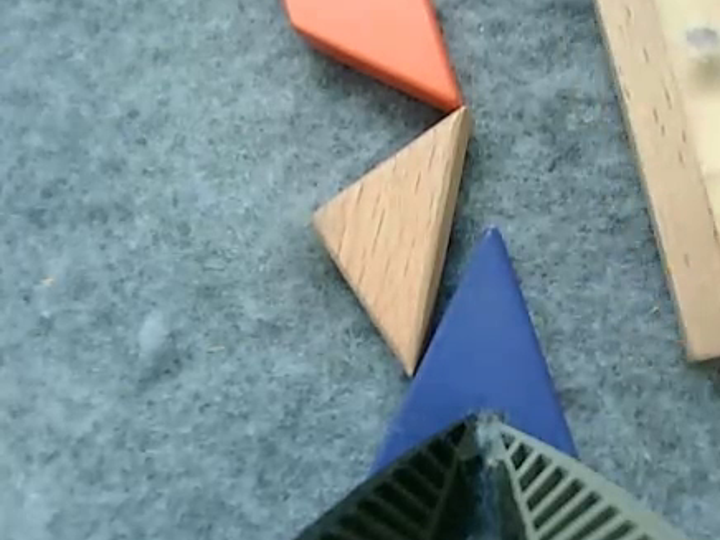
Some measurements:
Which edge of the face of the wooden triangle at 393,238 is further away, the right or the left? Left.
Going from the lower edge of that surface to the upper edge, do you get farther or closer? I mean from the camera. Farther.
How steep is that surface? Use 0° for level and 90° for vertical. 1°.
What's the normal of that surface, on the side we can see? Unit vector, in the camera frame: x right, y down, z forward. [-0.32, -0.13, -0.94]
